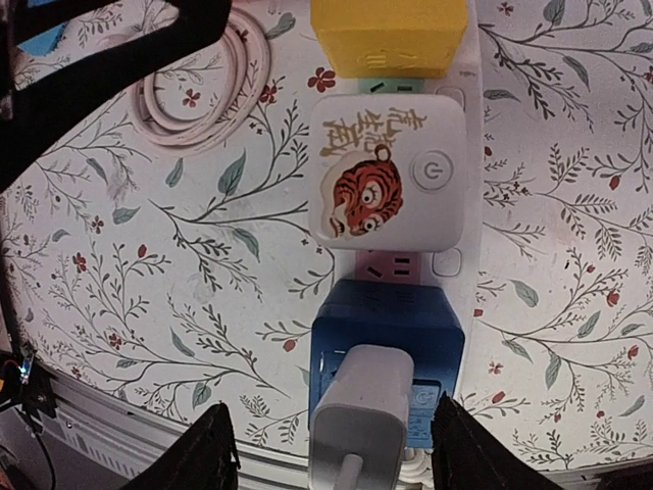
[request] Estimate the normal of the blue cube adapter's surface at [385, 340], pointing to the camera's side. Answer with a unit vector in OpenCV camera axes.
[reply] x=-0.17, y=0.08, z=-0.98
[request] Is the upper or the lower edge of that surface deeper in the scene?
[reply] Lower.
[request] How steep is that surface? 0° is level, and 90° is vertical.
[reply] 4 degrees.
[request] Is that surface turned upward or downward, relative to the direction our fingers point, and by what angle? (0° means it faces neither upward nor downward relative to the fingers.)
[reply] 21 degrees up.
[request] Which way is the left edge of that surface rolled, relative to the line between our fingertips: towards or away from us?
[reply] Away.
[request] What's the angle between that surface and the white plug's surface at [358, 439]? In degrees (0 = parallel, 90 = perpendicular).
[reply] 3 degrees.
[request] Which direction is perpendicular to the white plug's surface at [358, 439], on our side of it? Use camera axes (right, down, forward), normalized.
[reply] x=-0.22, y=0.09, z=-0.97
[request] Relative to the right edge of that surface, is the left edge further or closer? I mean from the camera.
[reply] Further.
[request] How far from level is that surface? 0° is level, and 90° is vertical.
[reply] 4 degrees.
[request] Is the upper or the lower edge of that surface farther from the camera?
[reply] Lower.
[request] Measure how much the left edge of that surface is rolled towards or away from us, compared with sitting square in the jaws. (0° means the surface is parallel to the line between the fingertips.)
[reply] 12 degrees away.
